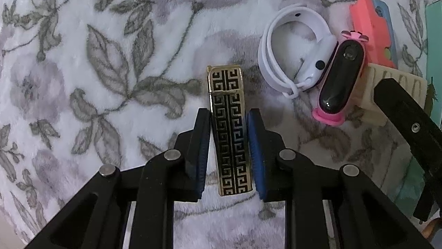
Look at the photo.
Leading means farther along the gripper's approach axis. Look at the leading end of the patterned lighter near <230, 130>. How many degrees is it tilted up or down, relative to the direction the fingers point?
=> up by 65°
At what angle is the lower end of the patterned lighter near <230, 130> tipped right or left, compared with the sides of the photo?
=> right by 7°
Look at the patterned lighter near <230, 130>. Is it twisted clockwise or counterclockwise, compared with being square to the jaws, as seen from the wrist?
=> counterclockwise
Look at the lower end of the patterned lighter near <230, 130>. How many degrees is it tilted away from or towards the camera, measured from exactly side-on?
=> away from the camera by 10°
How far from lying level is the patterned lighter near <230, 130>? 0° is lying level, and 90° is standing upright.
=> 0°
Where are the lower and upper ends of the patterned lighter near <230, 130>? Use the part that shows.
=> <239, 194> and <222, 64>
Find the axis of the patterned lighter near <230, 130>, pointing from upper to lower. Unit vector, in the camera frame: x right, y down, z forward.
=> [0.13, 0.98, 0.12]
